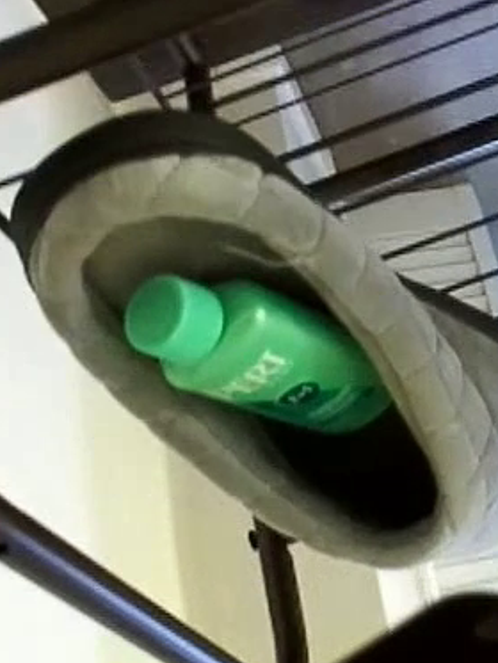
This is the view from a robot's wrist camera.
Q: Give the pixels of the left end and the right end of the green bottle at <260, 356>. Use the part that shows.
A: <129, 300> and <387, 411>
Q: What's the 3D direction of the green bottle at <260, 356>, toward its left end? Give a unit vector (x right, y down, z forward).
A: (-0.68, -0.31, -0.67)
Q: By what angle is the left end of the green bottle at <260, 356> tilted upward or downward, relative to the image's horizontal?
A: up by 23 degrees
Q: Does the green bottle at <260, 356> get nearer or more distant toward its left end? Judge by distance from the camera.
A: nearer
